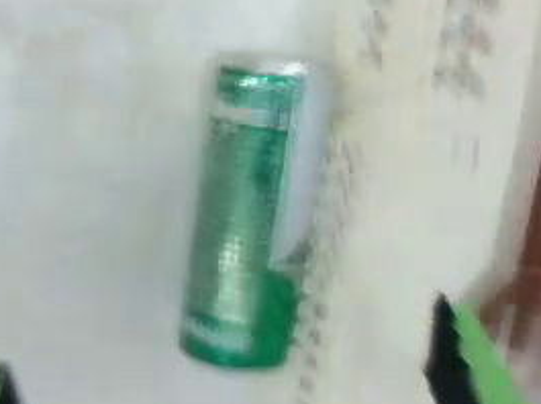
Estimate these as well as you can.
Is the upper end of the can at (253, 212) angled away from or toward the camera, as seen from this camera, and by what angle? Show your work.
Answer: Ends: upper (273, 56); lower (232, 367)
Axis, lower to upper (right, down, forward): x=0.13, y=-0.96, z=-0.25
Result: 16 degrees toward.
